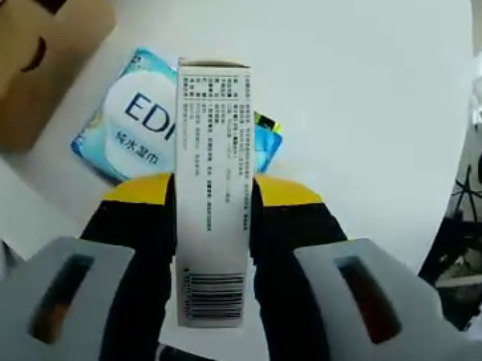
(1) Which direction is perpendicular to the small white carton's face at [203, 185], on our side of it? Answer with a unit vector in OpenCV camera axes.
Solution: (0.15, 0.25, -0.96)
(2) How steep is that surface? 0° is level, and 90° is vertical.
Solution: 9°.
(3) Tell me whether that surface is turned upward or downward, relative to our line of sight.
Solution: Down.
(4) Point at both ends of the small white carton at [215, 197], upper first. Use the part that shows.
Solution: [216, 60] and [211, 328]
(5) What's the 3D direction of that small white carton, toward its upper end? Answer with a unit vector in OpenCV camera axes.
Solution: (0.01, -0.97, -0.26)
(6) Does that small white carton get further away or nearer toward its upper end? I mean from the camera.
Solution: Nearer.
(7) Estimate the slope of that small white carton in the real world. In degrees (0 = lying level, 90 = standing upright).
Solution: 8°.
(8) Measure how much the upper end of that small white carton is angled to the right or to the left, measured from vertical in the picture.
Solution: Right by 1°.
